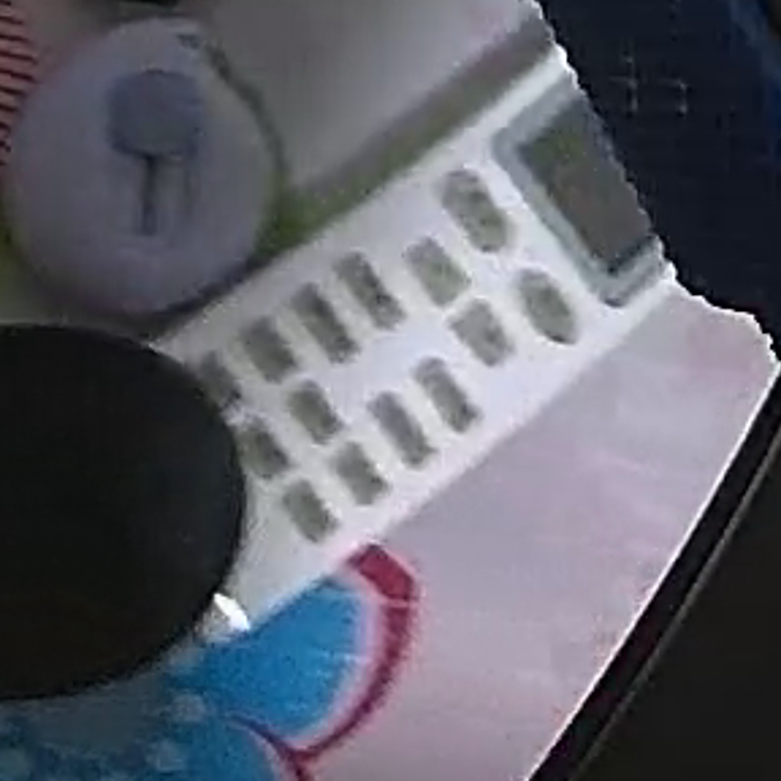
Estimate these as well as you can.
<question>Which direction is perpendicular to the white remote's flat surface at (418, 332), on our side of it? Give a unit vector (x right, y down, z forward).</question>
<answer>(0.35, 0.00, -0.94)</answer>
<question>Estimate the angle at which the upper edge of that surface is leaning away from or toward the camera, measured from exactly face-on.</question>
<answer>2° away</answer>
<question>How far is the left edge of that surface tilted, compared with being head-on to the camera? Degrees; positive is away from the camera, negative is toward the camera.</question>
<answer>-22</answer>
